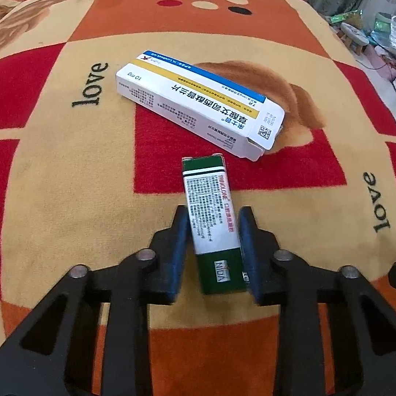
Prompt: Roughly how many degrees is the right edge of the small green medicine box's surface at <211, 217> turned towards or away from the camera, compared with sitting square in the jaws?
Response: 0 degrees.

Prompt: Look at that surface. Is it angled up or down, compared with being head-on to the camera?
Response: Up.

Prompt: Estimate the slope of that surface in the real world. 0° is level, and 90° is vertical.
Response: 9 degrees.

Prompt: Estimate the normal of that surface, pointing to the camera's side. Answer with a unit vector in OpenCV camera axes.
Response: (-0.05, -0.27, -0.96)

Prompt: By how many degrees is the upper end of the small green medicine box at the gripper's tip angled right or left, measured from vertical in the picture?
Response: 12 degrees left.

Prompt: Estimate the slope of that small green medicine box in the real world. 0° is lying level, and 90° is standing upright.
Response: 2 degrees.

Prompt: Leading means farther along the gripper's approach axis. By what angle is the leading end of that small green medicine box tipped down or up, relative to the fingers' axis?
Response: 50 degrees up.

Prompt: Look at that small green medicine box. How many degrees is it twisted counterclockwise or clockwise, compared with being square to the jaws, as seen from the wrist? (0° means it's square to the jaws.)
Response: 15 degrees counterclockwise.

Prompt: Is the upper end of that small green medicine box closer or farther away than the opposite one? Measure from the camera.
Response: Farther away.

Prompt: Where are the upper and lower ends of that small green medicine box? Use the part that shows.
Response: <198, 154> and <228, 294>

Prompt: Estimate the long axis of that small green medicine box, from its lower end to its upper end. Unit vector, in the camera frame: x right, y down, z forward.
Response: (-0.18, -0.95, 0.27)

